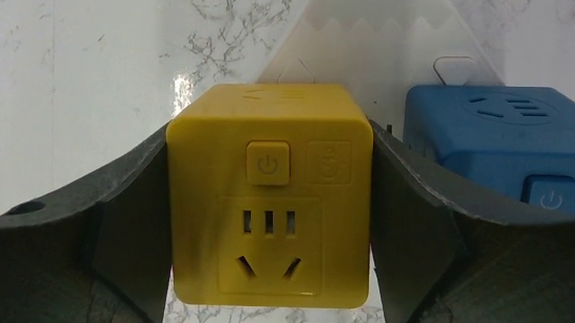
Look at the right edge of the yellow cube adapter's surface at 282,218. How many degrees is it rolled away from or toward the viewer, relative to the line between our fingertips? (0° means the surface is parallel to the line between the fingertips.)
4° toward
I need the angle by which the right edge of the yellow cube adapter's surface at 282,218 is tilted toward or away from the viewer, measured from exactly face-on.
3° toward
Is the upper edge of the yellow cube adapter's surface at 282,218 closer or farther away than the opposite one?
Closer
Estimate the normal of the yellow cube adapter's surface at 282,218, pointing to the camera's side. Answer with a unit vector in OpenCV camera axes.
(-0.04, 0.21, -0.98)
